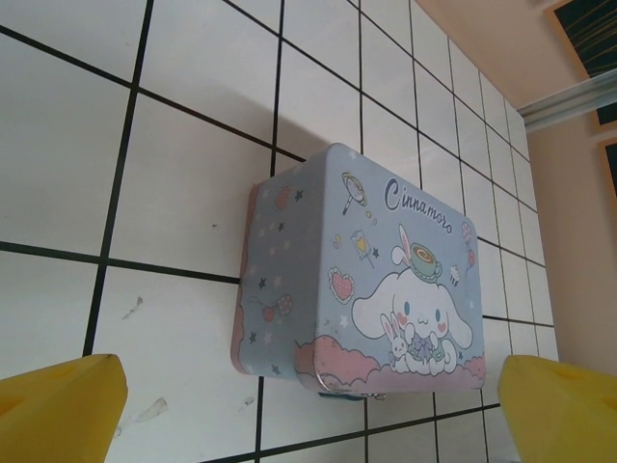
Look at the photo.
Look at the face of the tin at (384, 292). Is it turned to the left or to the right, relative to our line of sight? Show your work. Normal (right, down, forward): [0.67, -0.18, -0.72]
Result: To the right.
